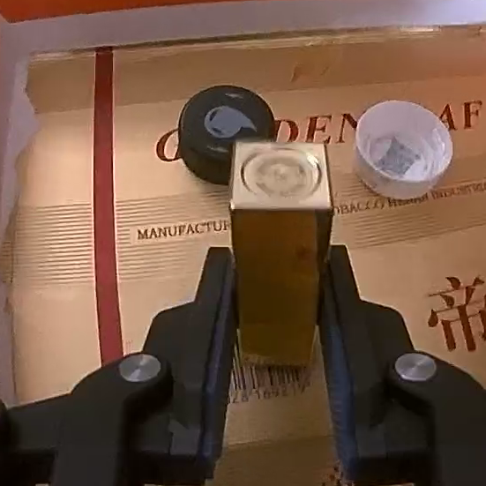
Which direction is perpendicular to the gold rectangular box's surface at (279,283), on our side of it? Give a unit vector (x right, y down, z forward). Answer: (-0.07, 0.76, -0.65)
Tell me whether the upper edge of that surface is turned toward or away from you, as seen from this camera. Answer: Toward
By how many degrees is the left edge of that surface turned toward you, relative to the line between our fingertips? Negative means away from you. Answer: -2
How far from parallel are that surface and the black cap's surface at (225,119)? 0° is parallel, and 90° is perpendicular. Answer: 71°
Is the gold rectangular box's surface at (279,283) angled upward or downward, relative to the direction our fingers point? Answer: Down
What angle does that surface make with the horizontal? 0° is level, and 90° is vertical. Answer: 72°
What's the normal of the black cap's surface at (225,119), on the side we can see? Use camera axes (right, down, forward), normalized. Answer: (0.00, -0.36, -0.93)
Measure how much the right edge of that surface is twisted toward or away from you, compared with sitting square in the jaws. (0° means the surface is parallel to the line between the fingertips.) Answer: Away by 3°
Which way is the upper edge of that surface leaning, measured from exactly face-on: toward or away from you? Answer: Away
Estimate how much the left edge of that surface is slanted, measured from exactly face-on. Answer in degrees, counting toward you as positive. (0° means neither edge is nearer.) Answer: -2
